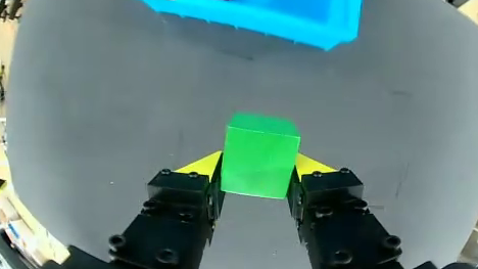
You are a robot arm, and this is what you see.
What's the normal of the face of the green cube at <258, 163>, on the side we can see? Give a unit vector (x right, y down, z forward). (-0.11, 0.33, -0.94)
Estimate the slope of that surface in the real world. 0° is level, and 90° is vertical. 9°.
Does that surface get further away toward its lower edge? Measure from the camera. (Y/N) Y
